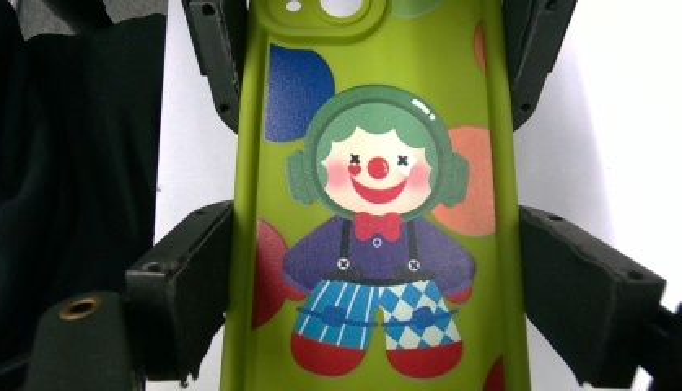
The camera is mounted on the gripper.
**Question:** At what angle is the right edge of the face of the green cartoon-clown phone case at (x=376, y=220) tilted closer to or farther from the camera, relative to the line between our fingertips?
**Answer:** 1° closer

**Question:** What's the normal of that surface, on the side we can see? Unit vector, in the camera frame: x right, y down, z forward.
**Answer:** x=-0.01, y=-0.20, z=-0.98

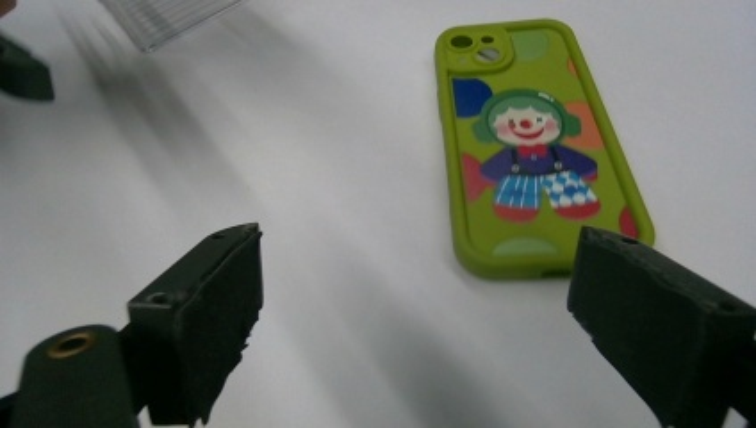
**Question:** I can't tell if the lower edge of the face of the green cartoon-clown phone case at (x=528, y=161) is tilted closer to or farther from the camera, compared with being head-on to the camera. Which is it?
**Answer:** closer

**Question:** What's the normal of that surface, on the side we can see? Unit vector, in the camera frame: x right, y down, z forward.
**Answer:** x=-0.12, y=-0.49, z=-0.86

